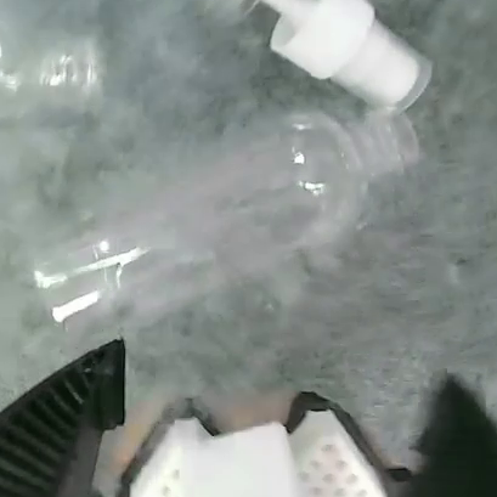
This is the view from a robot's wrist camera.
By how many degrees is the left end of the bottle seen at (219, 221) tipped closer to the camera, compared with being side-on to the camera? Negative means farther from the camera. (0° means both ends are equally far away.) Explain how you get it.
Ends: left (45, 306); right (411, 127)
Axis, right to left (right, down, forward): (-0.90, 0.43, 0.06)
Result: -6

